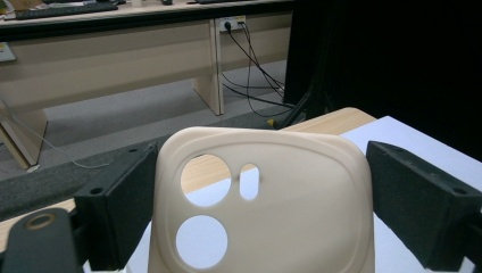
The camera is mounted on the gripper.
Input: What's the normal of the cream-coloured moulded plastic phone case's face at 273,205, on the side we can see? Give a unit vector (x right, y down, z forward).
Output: x=-0.01, y=-0.08, z=-1.00
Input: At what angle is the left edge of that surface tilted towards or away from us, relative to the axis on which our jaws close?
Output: Away from us by 1 deg.
